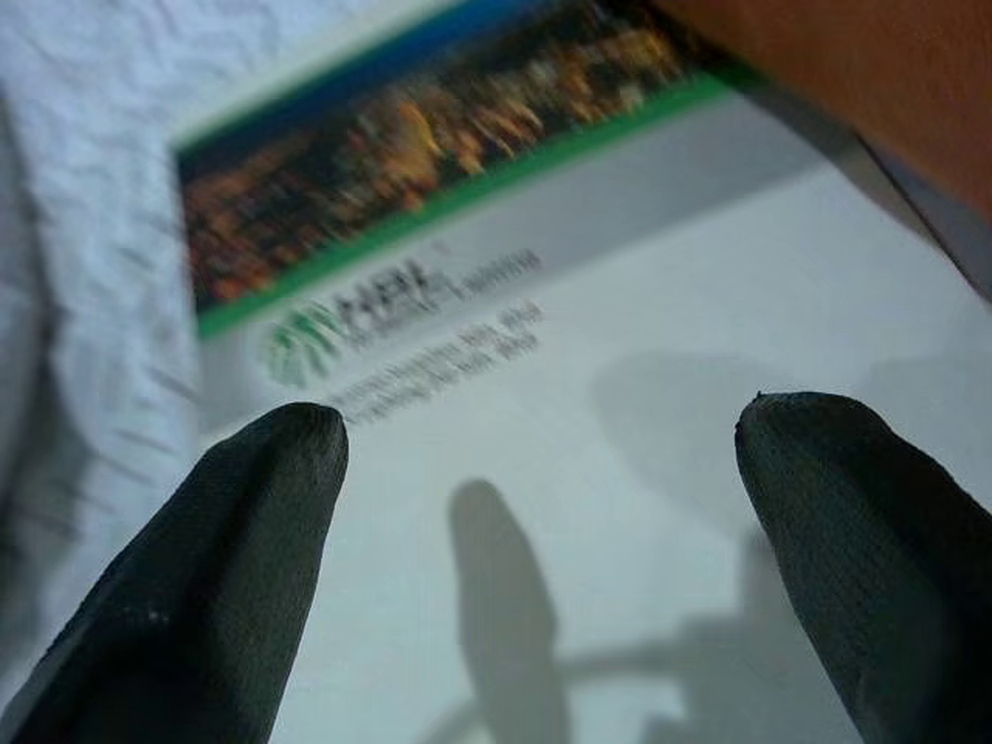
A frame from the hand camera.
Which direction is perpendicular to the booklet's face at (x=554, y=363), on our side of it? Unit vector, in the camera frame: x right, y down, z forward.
[-0.32, -0.29, -0.90]
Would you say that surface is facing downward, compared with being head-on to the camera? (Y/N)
N
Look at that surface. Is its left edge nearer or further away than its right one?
further away
